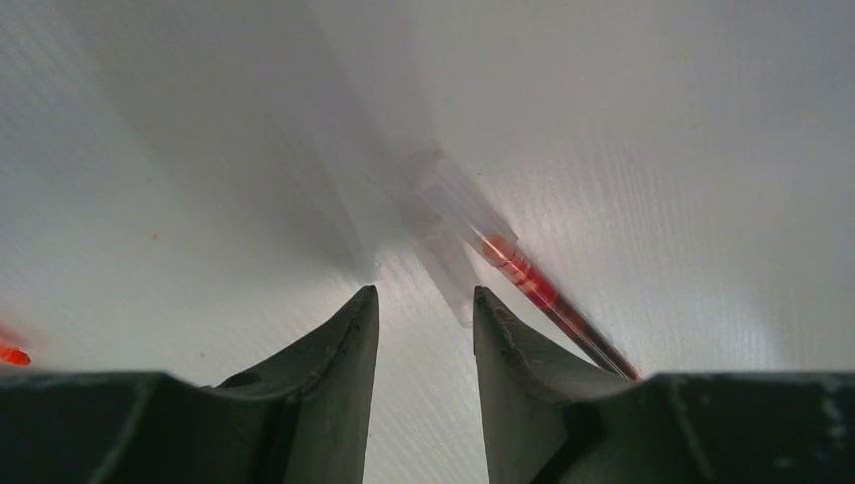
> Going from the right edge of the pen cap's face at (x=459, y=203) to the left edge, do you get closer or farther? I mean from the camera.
Closer
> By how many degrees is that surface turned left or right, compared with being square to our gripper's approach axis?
7° right
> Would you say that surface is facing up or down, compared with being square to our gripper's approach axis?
Up
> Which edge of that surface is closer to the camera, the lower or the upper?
Upper
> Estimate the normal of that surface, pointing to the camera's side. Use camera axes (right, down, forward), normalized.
(0.11, 0.42, -0.90)
